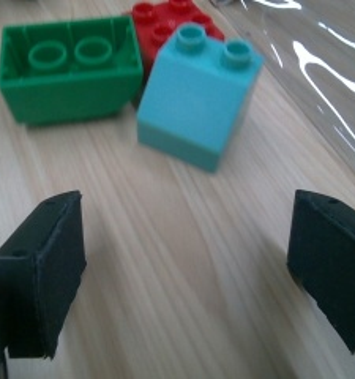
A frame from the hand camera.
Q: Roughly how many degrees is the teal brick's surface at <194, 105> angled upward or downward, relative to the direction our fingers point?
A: Up by 3°.
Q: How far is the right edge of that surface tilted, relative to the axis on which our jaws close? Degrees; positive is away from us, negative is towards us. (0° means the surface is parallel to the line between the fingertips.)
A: -19
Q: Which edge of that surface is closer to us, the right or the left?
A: Right.
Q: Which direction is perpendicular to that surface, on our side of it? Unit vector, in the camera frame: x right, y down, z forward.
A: x=-0.27, y=0.25, z=-0.93
